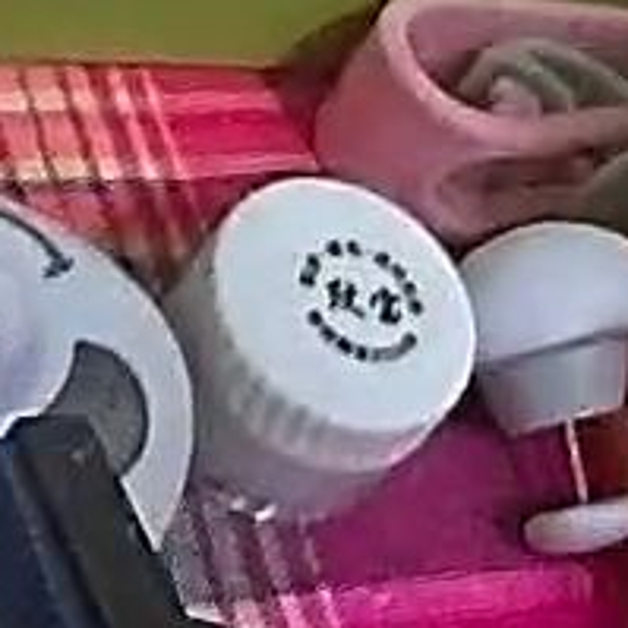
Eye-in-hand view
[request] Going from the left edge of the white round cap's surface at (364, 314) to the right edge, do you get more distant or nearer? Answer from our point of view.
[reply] more distant
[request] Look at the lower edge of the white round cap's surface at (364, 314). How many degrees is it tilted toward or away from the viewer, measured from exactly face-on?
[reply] 34° toward
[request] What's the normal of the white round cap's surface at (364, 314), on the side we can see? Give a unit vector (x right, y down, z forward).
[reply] (0.42, -0.50, -0.75)
